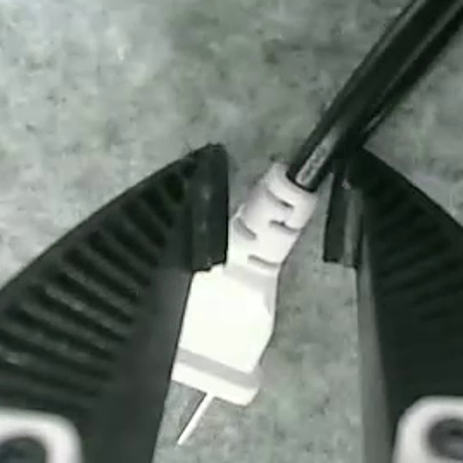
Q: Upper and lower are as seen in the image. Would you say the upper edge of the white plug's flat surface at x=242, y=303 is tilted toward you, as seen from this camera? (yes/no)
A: Yes.
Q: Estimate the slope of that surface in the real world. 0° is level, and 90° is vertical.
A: 4°.
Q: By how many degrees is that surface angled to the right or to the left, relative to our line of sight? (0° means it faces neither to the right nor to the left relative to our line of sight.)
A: 5° left.
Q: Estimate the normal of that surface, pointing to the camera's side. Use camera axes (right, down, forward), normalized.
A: x=-0.08, y=0.66, z=-0.75
